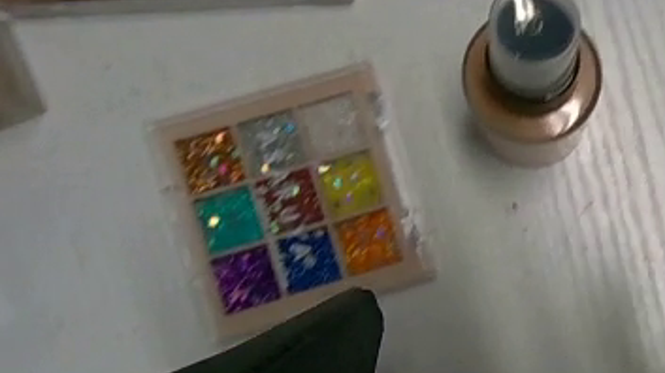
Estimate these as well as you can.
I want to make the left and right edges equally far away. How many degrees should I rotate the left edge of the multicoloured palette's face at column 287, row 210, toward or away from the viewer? turn it toward the viewer by 18°
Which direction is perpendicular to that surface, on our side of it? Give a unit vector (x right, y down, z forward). (-0.25, -0.12, -0.96)
